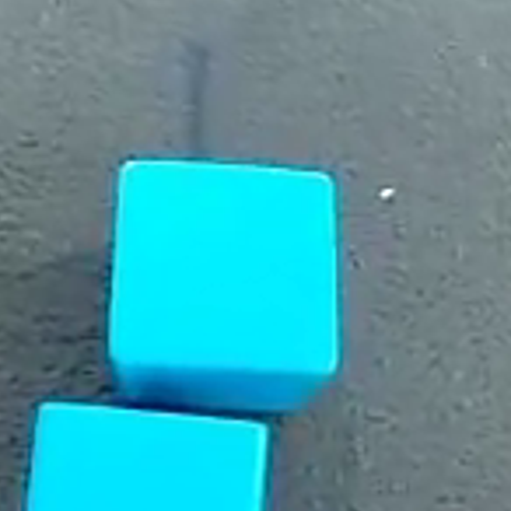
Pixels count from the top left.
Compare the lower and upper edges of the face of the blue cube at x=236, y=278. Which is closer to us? Lower.
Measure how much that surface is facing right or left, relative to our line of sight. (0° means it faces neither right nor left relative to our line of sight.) 6° right.
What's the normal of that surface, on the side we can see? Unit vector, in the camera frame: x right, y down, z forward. x=0.12, y=-0.39, z=-0.91
